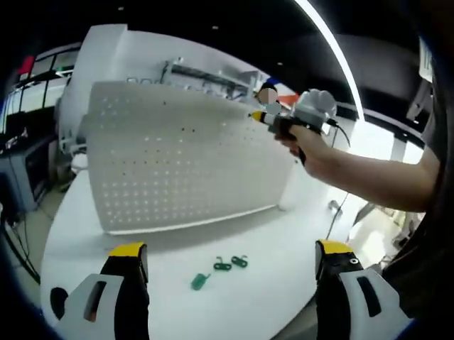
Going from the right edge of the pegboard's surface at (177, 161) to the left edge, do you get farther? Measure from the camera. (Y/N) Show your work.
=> Normal (right, down, forward): (0.53, 0.38, -0.76)
Result: N
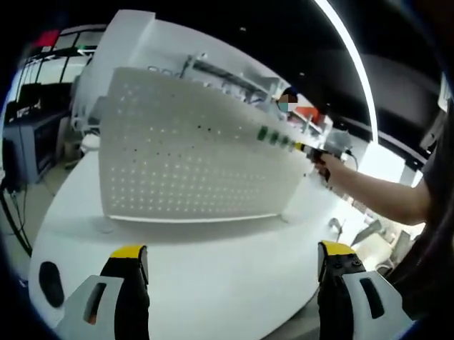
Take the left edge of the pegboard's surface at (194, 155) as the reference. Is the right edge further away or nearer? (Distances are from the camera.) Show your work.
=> Normal (right, down, forward): (0.43, 0.44, -0.79)
Result: further away
